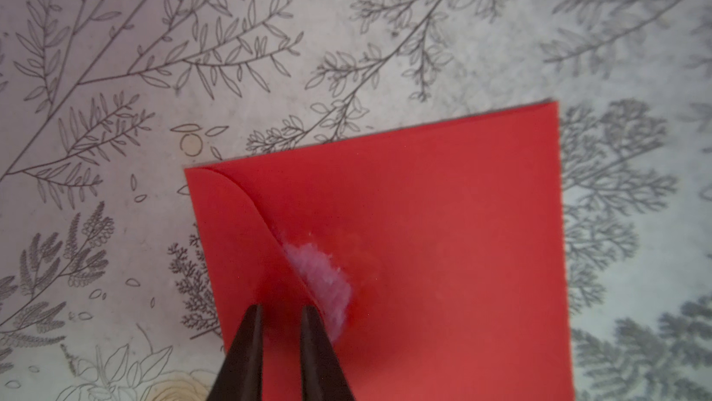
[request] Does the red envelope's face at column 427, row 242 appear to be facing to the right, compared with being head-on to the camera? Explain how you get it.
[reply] Normal (right, down, forward): [0.13, 0.32, -0.94]
Result: yes
